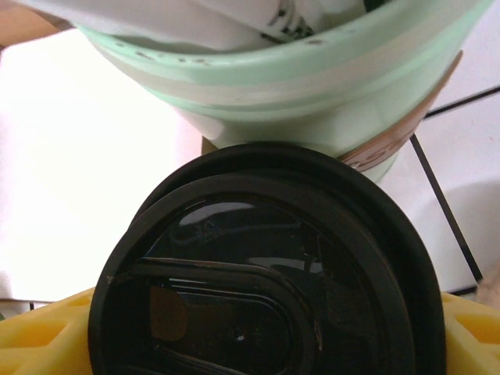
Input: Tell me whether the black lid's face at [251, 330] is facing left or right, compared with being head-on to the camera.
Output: left
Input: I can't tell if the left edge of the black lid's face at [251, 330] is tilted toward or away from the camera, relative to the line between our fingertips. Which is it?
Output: away
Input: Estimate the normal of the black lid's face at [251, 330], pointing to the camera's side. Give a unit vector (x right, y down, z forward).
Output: x=-0.27, y=-0.11, z=-0.95
